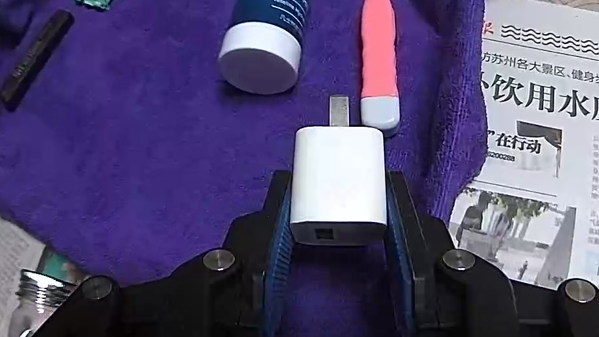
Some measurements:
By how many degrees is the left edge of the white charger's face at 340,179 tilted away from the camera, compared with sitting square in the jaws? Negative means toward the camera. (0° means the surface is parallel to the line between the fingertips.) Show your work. Normal (right, down, forward): [-0.03, -0.37, -0.93]
Line between the fingertips: [1.00, 0.01, -0.09]
Result: -3
